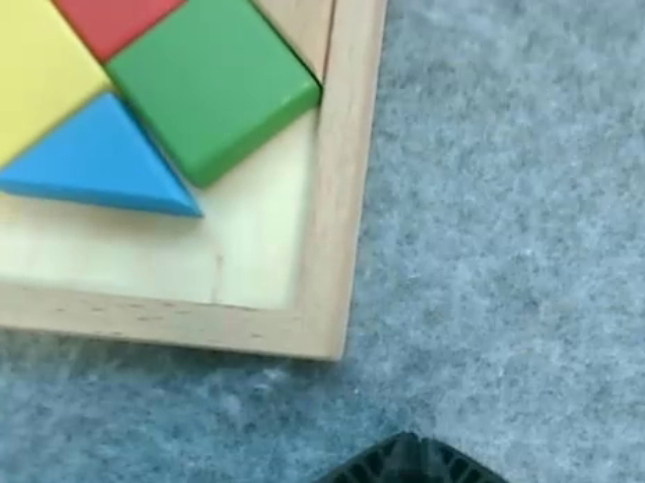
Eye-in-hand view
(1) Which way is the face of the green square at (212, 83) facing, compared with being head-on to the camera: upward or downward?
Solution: Up
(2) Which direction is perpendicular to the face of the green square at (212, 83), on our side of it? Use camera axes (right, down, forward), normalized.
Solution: [-0.24, -0.27, -0.93]
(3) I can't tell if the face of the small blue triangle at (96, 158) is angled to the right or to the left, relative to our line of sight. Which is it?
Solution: Left
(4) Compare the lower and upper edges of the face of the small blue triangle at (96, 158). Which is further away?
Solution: Upper
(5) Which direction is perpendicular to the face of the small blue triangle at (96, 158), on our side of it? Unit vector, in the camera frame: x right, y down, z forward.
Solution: [-0.24, -0.30, -0.93]
